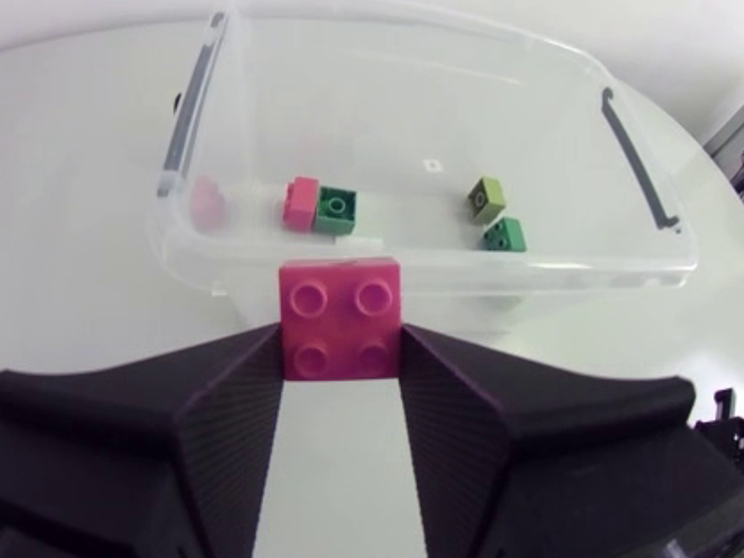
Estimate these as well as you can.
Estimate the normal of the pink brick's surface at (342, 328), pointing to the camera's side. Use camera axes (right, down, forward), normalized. (0.11, 0.15, -0.98)
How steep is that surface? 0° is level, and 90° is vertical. 33 degrees
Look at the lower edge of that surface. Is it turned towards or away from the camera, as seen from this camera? away
